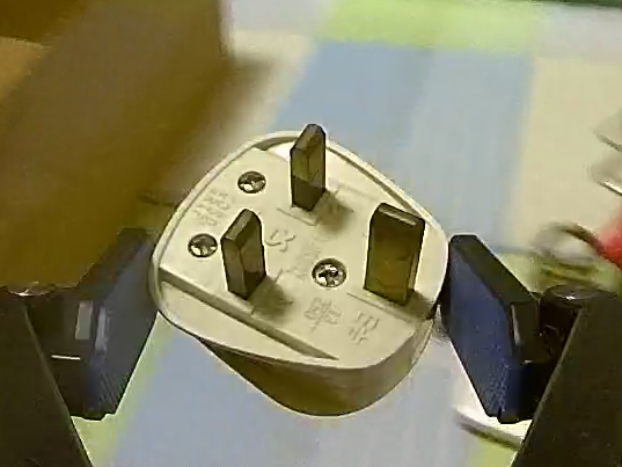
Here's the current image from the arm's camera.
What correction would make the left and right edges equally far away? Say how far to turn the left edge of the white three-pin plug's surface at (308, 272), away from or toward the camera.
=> turn it 4° toward the camera
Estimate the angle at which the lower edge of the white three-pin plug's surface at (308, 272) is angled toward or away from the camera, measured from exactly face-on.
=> 30° toward
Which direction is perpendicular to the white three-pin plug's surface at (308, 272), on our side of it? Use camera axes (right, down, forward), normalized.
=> [-0.05, -0.53, -0.84]
